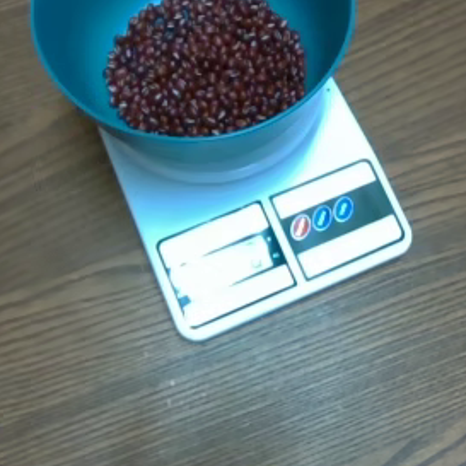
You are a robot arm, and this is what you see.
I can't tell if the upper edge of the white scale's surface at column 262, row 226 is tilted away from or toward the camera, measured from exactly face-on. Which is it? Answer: Away.
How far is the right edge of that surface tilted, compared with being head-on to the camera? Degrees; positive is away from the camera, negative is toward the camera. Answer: 5
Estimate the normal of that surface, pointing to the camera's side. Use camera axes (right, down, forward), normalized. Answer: [0.03, -0.21, -0.98]
